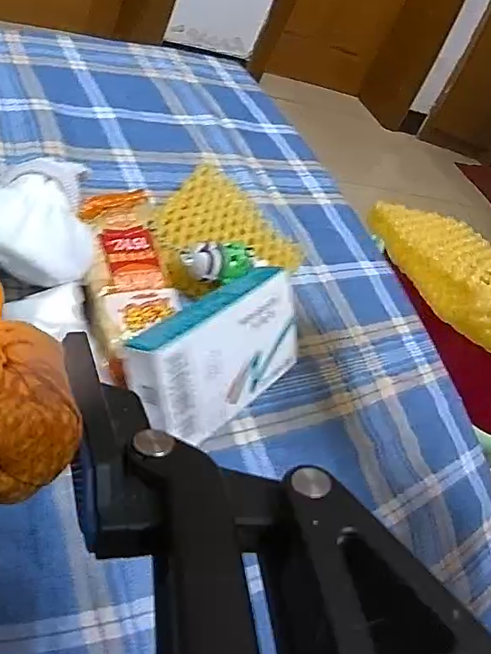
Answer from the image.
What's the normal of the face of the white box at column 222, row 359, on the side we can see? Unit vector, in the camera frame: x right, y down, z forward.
(0.79, 0.11, -0.60)

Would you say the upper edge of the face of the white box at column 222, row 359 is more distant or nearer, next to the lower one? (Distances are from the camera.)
Nearer

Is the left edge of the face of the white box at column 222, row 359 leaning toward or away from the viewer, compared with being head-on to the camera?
Toward

